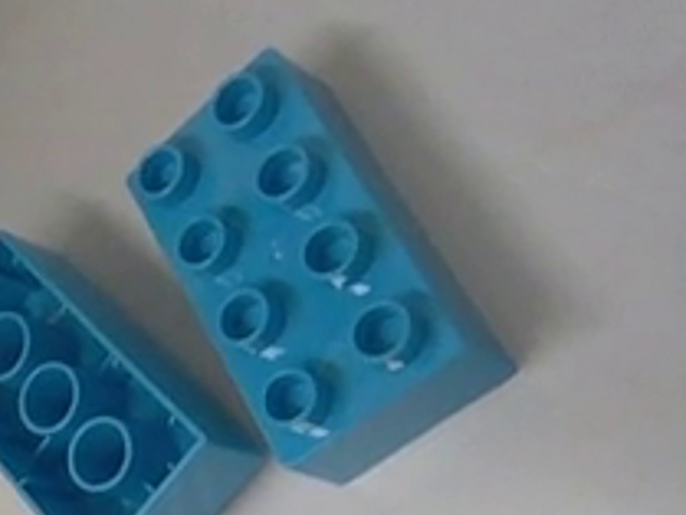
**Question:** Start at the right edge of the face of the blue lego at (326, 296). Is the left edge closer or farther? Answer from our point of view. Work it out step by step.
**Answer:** Normal (right, down, forward): x=-0.45, y=-0.27, z=-0.85
Result: farther

